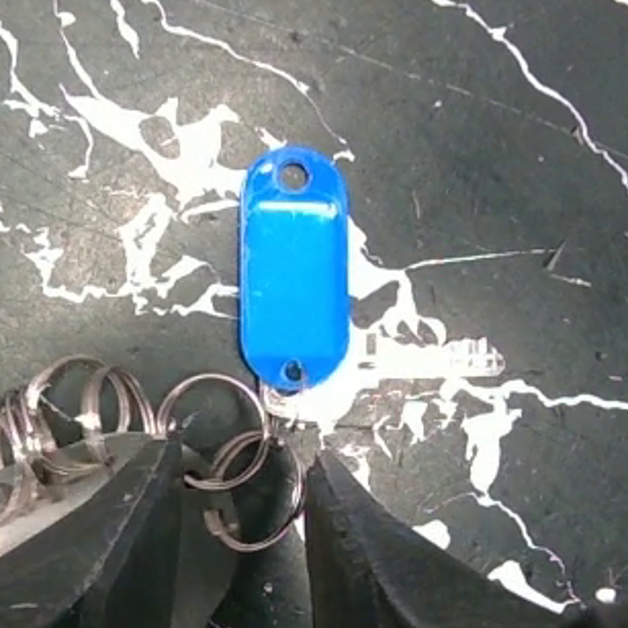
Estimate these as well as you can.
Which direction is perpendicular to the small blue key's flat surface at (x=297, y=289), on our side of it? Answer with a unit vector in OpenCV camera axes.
(0.21, -0.06, -0.98)

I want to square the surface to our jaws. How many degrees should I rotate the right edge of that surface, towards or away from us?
turn it 8° towards us

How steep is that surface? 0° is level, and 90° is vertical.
2°

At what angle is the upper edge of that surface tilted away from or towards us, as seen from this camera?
6° away

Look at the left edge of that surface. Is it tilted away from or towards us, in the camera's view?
towards

